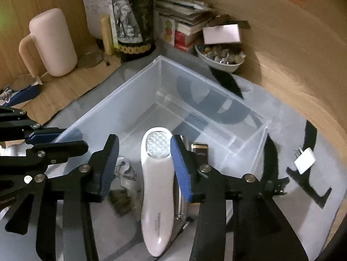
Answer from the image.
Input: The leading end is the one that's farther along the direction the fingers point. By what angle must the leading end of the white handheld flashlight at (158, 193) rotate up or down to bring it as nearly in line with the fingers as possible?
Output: Turn it down by 46 degrees.
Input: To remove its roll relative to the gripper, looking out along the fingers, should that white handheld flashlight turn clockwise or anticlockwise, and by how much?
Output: Turn it clockwise by 3 degrees.
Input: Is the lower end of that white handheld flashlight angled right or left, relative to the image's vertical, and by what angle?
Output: Right by 3 degrees.
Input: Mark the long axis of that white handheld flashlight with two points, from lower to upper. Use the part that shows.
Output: (161, 257) and (154, 127)
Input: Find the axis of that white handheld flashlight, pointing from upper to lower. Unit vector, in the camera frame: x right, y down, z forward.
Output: [0.12, 0.94, -0.31]
